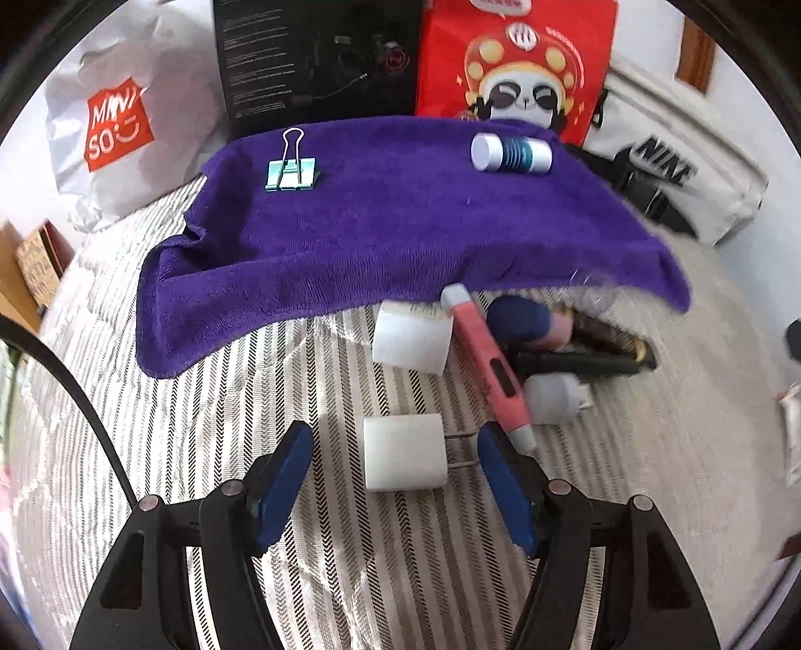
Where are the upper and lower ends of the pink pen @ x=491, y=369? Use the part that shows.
x=449, y=285 and x=528, y=455
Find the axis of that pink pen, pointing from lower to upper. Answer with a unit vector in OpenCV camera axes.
(-0.30, -0.81, 0.51)
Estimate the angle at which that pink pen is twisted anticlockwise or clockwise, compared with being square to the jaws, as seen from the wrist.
23° anticlockwise
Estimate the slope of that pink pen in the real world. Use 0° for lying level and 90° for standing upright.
1°
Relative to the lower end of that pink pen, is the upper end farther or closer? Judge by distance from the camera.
farther
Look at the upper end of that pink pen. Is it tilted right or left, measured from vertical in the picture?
left
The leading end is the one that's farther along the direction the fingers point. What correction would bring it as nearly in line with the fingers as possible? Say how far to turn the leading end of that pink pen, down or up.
turn it 46° down
